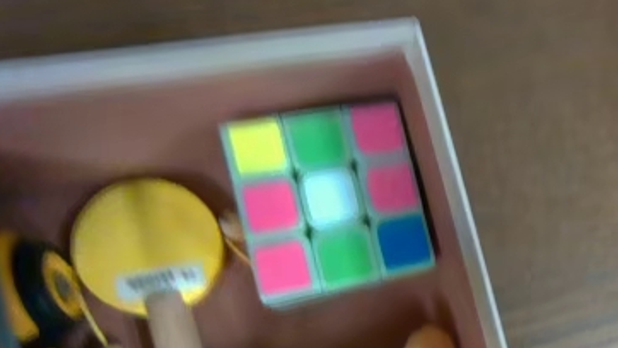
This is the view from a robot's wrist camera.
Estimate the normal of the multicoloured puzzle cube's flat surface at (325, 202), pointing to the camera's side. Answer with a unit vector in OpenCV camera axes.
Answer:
x=-0.05, y=-0.27, z=-0.96
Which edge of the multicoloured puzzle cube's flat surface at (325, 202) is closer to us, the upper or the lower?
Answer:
lower
